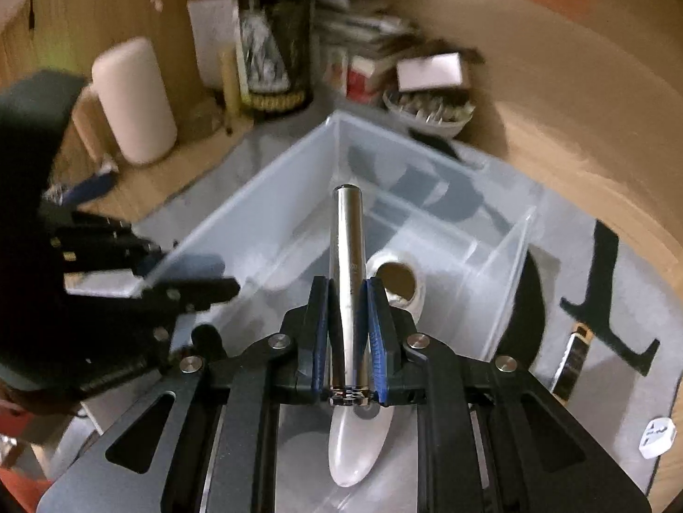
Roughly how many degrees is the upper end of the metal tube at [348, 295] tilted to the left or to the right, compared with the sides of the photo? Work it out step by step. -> Ends: upper [347, 184]; lower [349, 404]
Result: 0 deg
